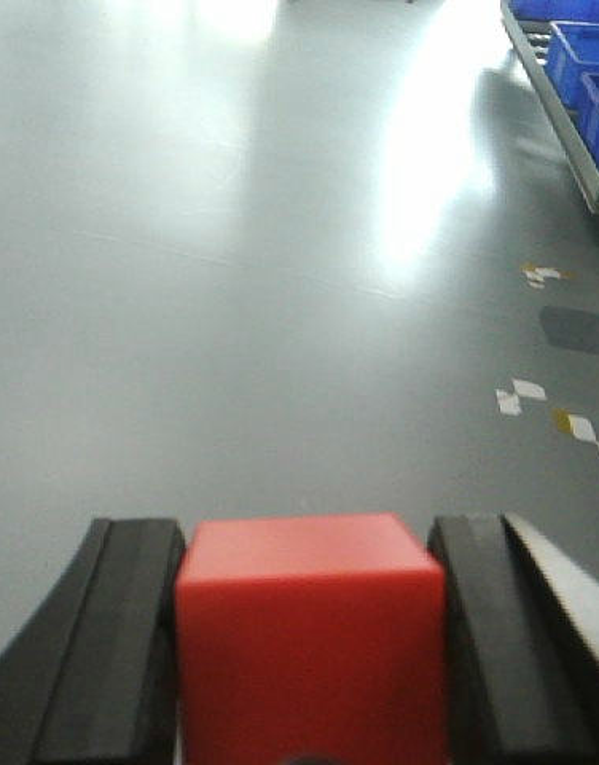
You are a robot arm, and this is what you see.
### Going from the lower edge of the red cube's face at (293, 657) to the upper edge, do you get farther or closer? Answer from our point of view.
closer

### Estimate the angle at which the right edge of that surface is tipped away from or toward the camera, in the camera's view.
away from the camera by 2 degrees

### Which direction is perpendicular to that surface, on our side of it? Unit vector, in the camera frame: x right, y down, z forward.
[0.03, 0.22, -0.98]

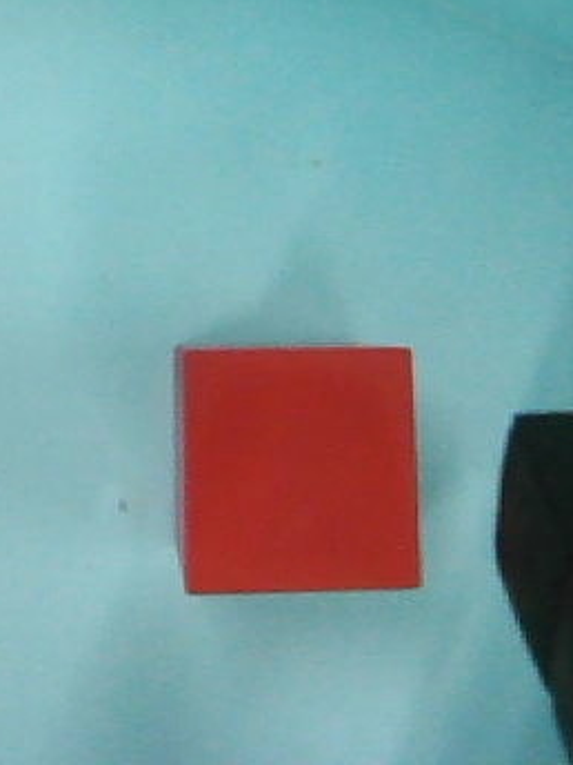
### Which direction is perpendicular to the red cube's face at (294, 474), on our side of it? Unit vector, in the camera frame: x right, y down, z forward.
[0.16, 0.00, -0.99]

